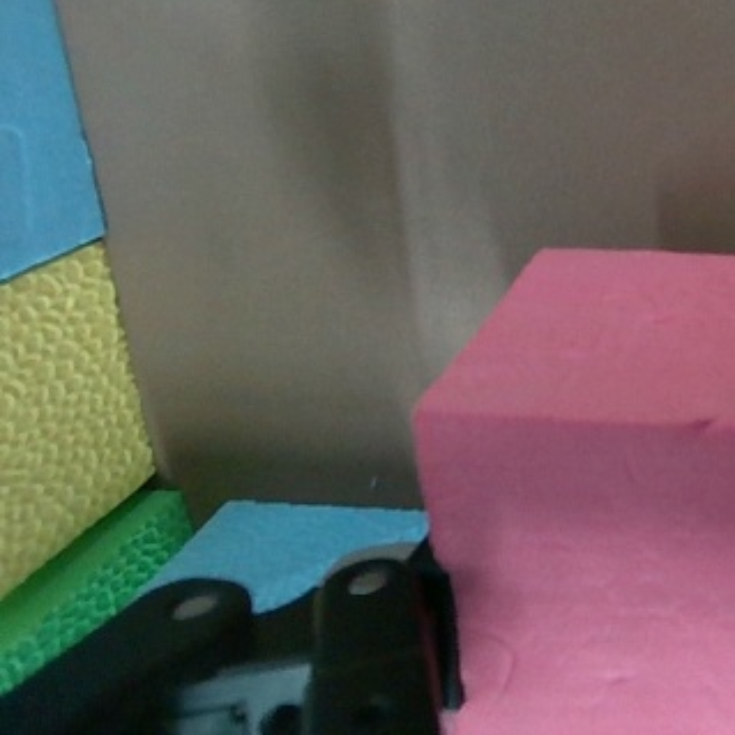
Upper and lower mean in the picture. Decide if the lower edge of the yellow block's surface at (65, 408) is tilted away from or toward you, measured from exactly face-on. Away from me
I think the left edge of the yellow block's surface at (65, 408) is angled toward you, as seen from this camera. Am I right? Yes
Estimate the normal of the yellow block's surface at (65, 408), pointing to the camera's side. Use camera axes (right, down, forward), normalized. x=0.88, y=0.12, z=-0.47
